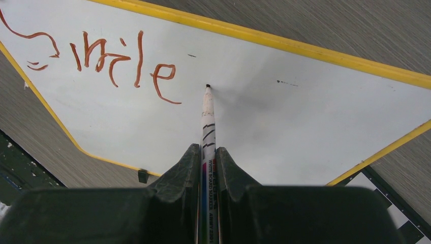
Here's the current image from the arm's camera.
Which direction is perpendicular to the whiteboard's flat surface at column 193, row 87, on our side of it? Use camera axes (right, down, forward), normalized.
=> (-0.22, 0.77, -0.59)
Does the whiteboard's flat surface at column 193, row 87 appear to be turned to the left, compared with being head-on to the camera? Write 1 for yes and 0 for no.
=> 1
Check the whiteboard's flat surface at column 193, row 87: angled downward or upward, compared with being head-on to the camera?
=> downward
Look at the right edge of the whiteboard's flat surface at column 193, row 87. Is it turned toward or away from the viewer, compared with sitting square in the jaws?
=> toward the viewer
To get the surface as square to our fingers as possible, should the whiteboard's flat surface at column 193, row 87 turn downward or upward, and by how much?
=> turn it 3° upward
